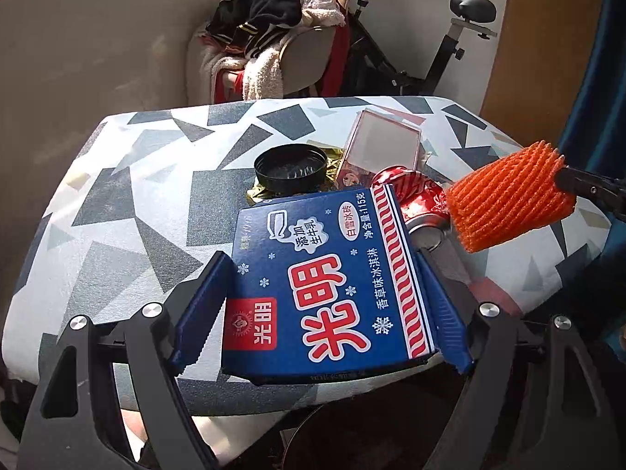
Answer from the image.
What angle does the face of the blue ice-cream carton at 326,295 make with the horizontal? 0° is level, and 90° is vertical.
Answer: 14°
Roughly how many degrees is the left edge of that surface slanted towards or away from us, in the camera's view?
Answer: away by 9°
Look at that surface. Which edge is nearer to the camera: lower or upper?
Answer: lower
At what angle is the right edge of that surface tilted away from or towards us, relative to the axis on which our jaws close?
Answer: towards by 10°
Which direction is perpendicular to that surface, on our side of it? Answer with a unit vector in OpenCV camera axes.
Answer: (-0.18, -0.58, -0.80)
